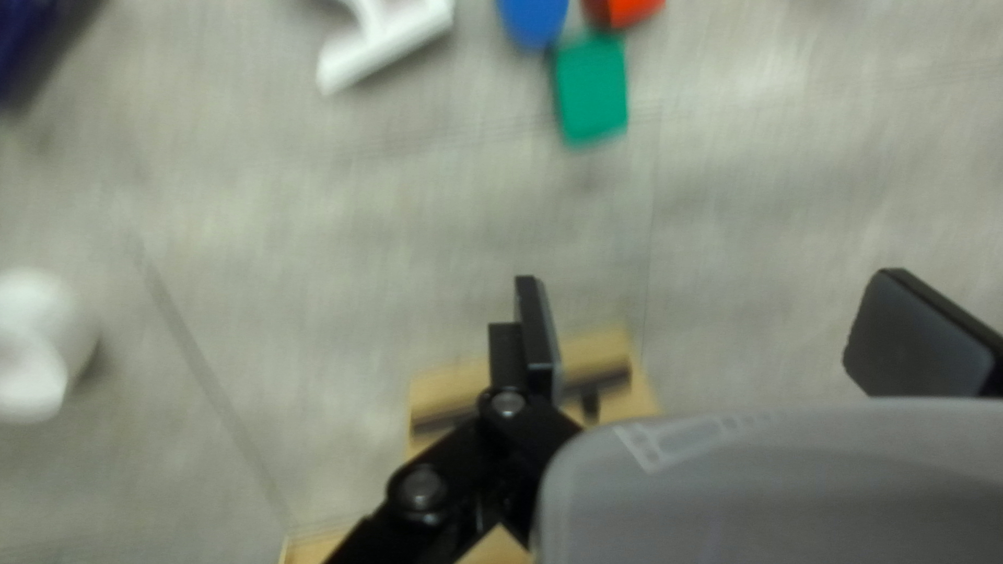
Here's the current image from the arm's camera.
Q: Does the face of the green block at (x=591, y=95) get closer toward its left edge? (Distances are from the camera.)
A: yes
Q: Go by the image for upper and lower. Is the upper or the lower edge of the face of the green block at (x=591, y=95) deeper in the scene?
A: lower
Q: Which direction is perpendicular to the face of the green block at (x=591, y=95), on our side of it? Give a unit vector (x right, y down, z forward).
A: [0.09, 0.58, -0.81]
